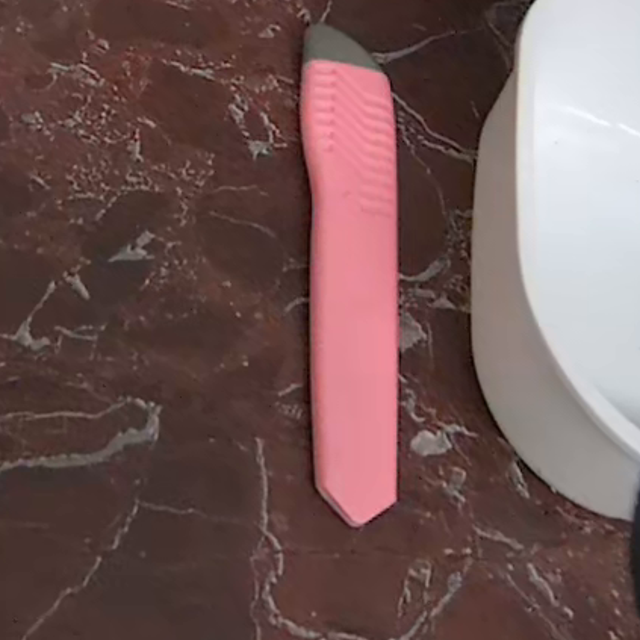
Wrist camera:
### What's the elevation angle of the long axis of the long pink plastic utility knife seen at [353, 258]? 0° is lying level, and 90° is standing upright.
4°

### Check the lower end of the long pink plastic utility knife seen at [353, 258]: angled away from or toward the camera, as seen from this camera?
toward

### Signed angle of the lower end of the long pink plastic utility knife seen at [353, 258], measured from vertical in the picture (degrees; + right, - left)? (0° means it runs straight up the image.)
0

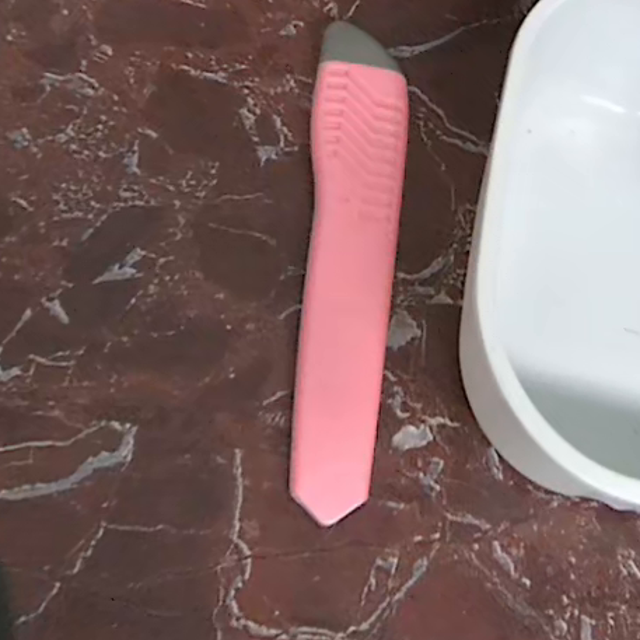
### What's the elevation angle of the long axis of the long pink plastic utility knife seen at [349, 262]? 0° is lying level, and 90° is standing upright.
4°

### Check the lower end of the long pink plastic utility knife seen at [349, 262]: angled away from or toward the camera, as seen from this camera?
toward

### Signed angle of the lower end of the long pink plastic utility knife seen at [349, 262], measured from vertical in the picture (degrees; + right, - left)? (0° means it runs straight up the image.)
-4

